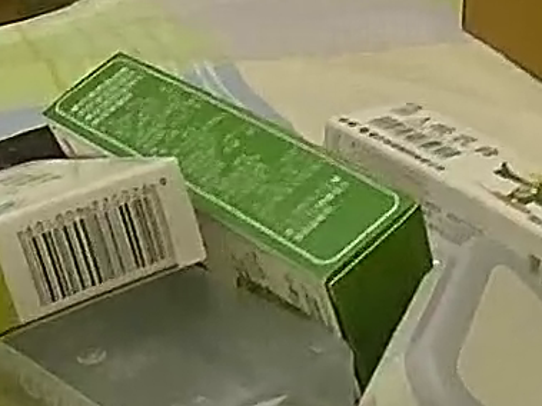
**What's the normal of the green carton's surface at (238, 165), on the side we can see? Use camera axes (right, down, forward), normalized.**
[-0.24, -0.69, -0.68]

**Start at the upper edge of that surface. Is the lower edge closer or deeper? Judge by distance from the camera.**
Closer.

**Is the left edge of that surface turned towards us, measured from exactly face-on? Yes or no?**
No.

